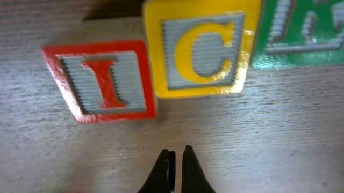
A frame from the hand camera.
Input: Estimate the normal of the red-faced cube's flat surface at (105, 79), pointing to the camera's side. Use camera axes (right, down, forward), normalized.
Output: (0.04, 0.62, -0.78)
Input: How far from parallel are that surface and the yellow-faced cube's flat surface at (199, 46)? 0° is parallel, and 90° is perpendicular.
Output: 3 degrees
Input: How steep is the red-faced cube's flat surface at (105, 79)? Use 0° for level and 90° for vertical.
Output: 4 degrees
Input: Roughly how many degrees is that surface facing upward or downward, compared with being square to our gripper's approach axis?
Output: 12 degrees downward
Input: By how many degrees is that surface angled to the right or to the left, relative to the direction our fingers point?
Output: 3 degrees to the right
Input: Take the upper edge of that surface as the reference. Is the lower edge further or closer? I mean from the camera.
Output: Further
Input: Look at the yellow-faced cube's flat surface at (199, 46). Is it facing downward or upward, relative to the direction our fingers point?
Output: Downward
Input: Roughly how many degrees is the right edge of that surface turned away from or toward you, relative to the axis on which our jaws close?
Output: 2 degrees away from me
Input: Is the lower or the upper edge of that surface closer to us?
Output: The upper edge
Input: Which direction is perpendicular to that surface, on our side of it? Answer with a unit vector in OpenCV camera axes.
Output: (0.03, 0.58, -0.81)
